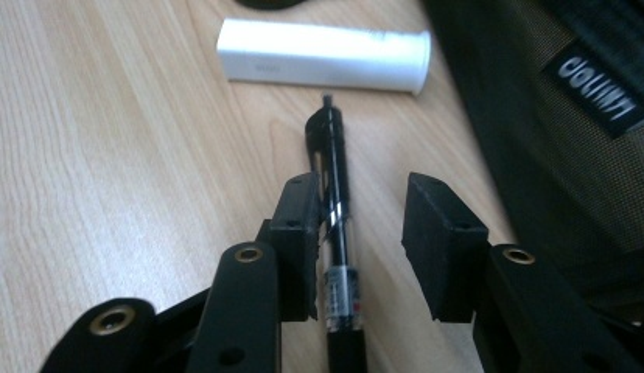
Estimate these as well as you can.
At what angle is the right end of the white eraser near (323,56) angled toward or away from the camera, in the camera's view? toward the camera by 3 degrees
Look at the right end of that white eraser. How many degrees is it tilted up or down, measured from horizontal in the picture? down by 5 degrees
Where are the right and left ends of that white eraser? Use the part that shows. (428,65) and (216,48)
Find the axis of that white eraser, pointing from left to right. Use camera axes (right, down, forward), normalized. [1.00, 0.09, -0.02]
